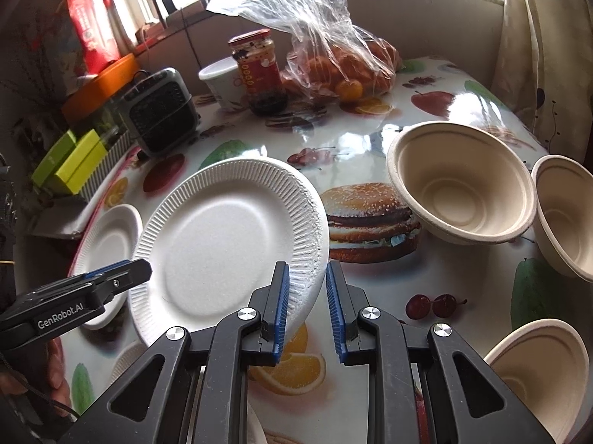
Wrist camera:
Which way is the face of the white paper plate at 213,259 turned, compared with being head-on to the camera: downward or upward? Up
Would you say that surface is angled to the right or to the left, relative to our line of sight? Left
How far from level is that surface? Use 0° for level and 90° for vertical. 5°
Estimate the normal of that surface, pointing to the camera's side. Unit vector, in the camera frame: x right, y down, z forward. x=-0.28, y=-0.50, z=-0.82
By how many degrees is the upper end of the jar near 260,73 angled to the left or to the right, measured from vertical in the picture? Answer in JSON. {"direction": "left", "degrees": 15}
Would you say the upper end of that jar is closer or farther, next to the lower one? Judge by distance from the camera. Closer
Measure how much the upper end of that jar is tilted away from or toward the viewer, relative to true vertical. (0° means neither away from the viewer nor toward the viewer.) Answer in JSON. {"direction": "none", "degrees": 0}
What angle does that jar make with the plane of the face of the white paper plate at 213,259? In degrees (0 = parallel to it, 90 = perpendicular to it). 83°
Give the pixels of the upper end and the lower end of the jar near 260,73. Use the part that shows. 249,32 and 272,115
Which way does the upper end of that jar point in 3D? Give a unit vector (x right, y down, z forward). x=-0.18, y=-0.57, z=-0.80
